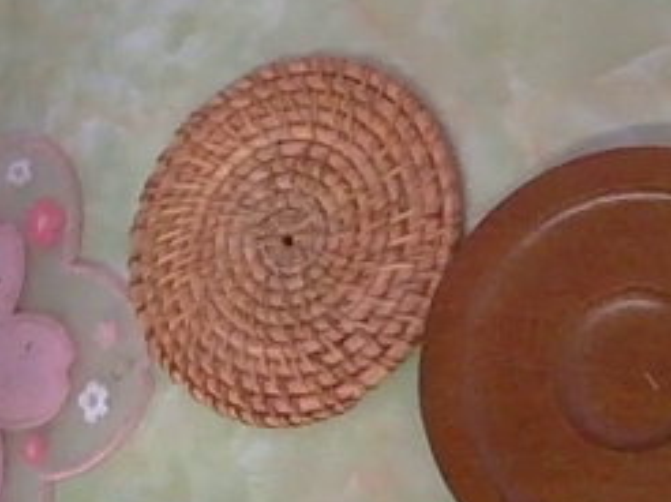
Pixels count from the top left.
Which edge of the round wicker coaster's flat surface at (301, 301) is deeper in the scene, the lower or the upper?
Upper.

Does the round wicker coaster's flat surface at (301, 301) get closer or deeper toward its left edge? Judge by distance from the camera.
Deeper.

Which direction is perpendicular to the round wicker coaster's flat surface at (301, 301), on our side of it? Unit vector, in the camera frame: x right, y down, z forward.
x=-0.50, y=-0.24, z=-0.83

